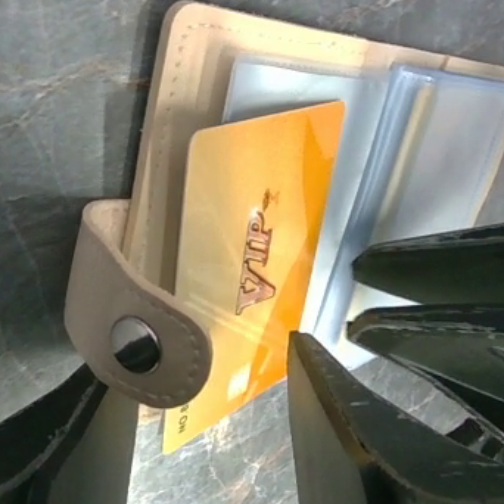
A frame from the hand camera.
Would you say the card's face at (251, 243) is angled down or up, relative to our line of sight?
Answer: down
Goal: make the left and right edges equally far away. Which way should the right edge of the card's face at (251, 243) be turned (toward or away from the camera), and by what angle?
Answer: turn it 51 deg toward the camera
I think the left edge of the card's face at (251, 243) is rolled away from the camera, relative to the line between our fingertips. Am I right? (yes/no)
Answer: no
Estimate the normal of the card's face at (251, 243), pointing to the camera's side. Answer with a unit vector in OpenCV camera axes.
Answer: [0.74, 0.34, -0.58]
